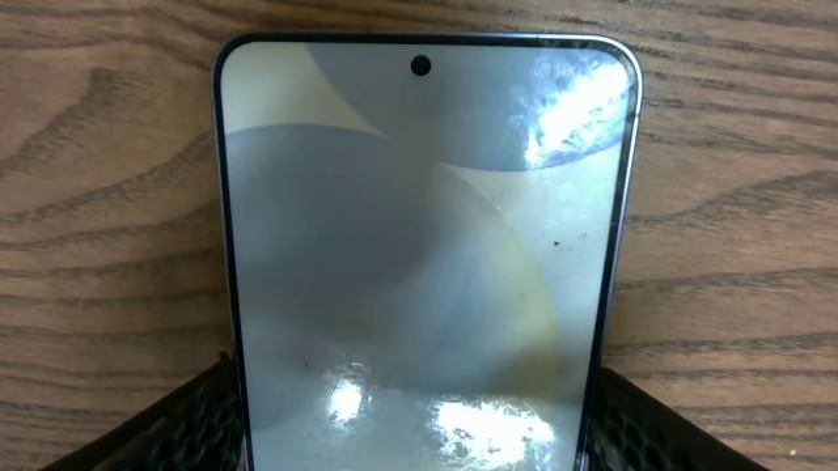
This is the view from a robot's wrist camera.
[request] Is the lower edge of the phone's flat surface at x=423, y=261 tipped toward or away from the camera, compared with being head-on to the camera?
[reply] away from the camera
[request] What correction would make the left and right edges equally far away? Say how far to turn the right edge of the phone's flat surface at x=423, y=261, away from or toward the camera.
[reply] turn it away from the camera by 2°
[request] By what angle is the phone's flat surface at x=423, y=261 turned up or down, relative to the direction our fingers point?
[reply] up by 12°
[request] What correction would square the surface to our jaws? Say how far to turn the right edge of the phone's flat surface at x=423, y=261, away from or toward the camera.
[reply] turn it away from the camera by 2°
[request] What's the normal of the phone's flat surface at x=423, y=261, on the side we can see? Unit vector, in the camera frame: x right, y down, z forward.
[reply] [-0.04, 0.25, -0.97]
